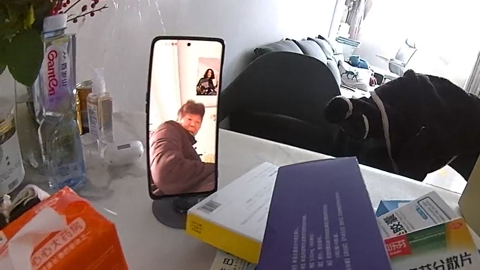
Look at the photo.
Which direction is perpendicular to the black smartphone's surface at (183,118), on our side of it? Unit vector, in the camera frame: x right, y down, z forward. (0.31, 0.13, -0.94)
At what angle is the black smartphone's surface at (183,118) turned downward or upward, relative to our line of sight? downward by 4°
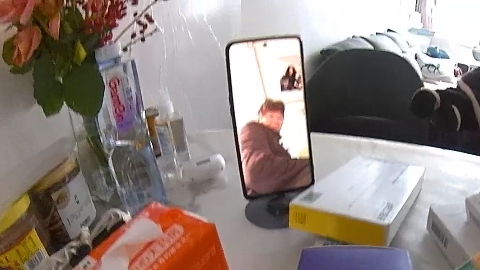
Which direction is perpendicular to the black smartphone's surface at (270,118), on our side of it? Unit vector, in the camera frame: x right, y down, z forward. (0.10, 0.03, -0.99)
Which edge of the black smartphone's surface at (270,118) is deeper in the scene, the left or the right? the right edge
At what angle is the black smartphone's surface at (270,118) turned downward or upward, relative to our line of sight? 0°
